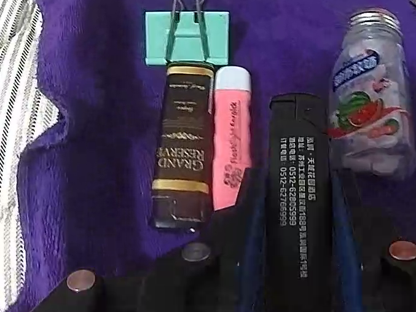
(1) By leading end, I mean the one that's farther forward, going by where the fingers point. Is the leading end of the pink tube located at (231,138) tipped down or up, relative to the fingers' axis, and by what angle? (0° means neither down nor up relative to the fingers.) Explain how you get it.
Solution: Ends: upper (235,66); lower (229,211)
Axis, lower to upper (right, down, forward): [0.07, -0.92, 0.38]
Fingers: [0.21, -0.45, 0.87]
Result: Up by 41°.
